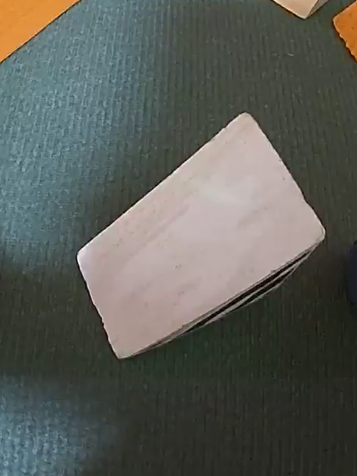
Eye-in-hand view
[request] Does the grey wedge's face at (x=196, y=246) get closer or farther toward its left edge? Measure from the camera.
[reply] farther
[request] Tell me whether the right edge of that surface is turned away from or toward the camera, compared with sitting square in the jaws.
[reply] toward
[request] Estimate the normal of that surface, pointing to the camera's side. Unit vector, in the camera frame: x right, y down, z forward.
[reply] x=-0.60, y=-0.03, z=-0.80
